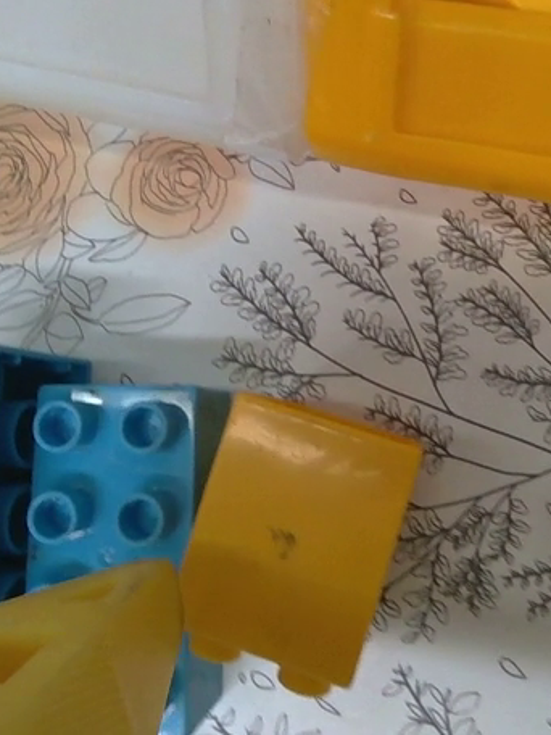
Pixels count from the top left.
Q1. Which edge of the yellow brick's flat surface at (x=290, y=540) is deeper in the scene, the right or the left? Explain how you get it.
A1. Normal (right, down, forward): (-0.29, -0.09, -0.95)
Result: left

